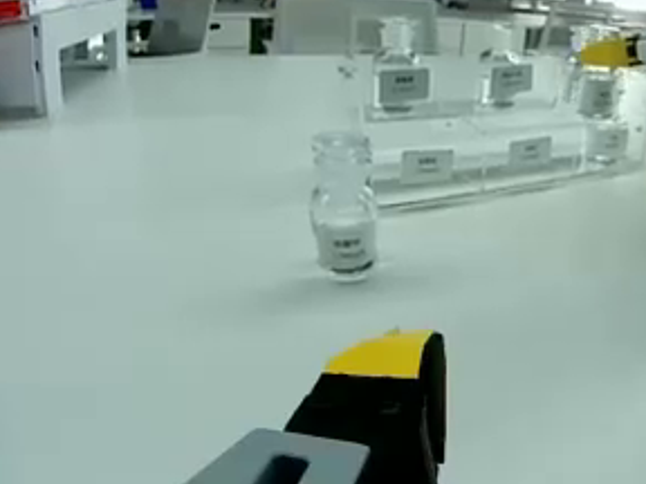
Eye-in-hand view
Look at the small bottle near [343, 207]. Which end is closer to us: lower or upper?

the upper end

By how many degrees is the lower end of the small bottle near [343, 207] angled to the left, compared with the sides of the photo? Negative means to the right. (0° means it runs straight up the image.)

0

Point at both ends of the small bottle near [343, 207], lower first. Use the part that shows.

[345, 281] and [346, 132]

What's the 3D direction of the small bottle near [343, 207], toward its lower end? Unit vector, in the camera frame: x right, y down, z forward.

x=0.00, y=0.96, z=0.26

